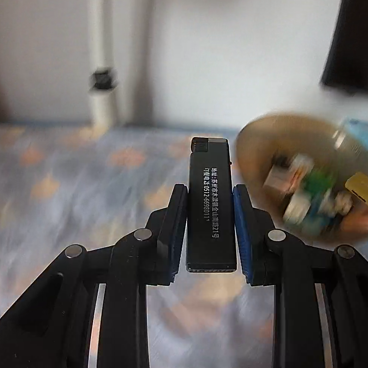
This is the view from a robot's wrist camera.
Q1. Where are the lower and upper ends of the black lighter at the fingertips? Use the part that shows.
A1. column 211, row 273 and column 209, row 137

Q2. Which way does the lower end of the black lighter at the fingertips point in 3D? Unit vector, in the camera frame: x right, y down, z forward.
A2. x=-0.06, y=0.86, z=-0.51

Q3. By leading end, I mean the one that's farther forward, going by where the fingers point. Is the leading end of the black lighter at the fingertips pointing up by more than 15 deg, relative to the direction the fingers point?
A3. Yes

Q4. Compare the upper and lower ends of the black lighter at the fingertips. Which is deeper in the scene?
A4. The upper end

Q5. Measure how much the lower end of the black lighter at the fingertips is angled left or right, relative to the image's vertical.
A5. Right by 1 deg

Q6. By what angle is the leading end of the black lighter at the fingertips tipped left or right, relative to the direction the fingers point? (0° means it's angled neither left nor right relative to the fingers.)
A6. 0 deg

